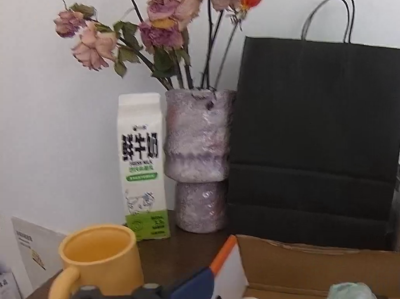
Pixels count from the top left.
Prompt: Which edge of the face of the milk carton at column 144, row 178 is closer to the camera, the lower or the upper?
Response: The upper edge

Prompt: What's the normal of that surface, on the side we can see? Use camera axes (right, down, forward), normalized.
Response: (0.22, 0.14, -0.96)

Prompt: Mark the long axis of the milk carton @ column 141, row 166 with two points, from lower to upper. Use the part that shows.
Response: column 147, row 240 and column 142, row 93

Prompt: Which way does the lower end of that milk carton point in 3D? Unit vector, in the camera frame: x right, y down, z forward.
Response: (0.00, 0.99, 0.12)

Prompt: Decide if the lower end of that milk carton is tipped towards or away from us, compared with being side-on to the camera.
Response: Away from us

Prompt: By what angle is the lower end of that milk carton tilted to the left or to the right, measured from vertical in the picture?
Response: 2 degrees to the right

